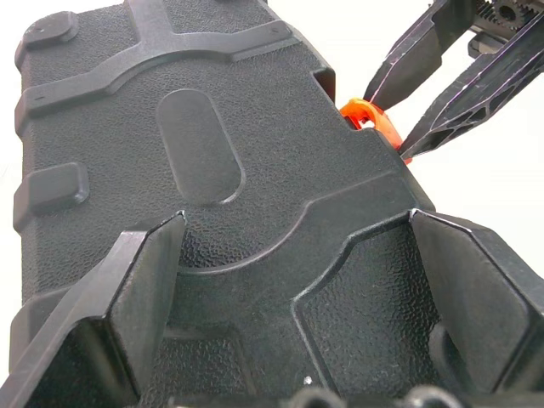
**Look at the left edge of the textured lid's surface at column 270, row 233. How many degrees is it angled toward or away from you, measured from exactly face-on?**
away from me by 3 degrees

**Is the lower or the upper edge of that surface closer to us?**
the lower edge

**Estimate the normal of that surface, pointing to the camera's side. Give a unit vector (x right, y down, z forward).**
x=-0.05, y=-0.52, z=-0.85

